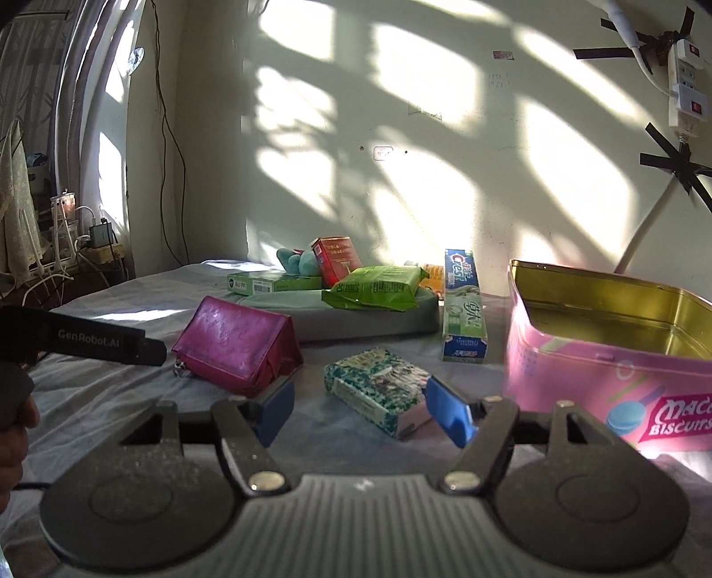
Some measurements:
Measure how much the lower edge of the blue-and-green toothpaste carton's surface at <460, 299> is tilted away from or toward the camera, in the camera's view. 60 degrees toward the camera
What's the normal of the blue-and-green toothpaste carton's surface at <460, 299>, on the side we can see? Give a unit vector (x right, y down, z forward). x=-0.05, y=-0.88, z=-0.48
